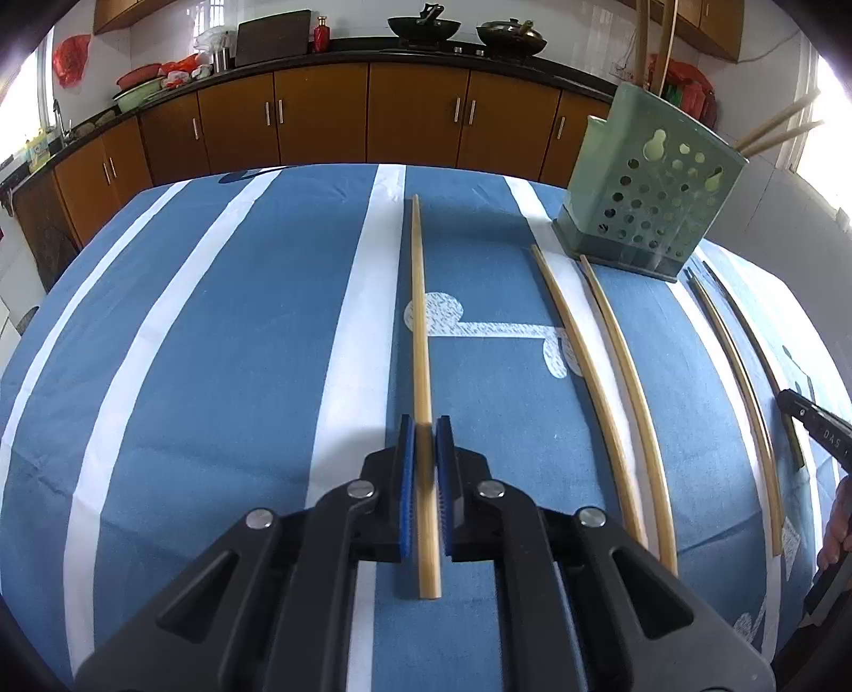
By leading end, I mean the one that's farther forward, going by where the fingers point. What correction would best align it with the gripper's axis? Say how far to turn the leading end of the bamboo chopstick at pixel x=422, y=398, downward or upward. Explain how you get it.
Ends: upper x=415, y=195; lower x=430, y=598
Axis, lower to upper (right, down, forward): (-0.04, -0.77, 0.64)
Fingers: (-0.01, -0.26, 0.97)
Result: Turn it downward by 35°.
